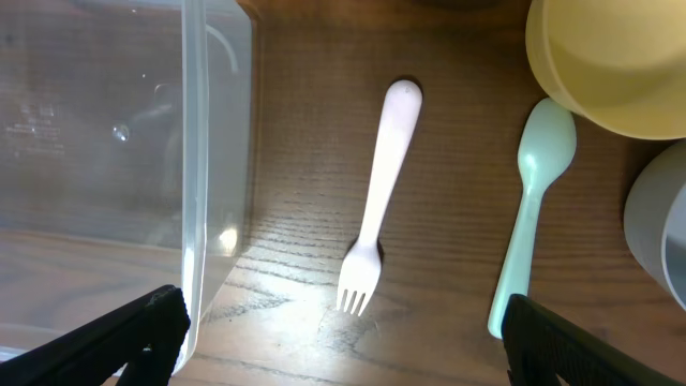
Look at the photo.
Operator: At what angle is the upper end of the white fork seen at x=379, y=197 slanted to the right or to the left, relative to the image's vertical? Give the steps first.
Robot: Ends: upper x=408, y=79; lower x=349, y=313
Result: 14° right
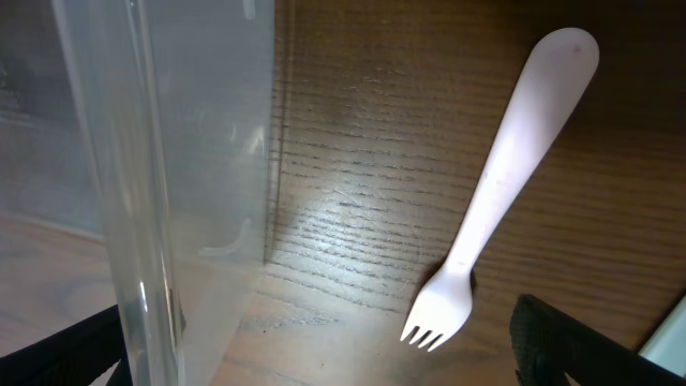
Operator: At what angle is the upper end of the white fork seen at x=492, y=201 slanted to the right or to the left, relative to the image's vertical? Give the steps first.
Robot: Ends: upper x=575, y=28; lower x=418, y=351
Result: 26° right
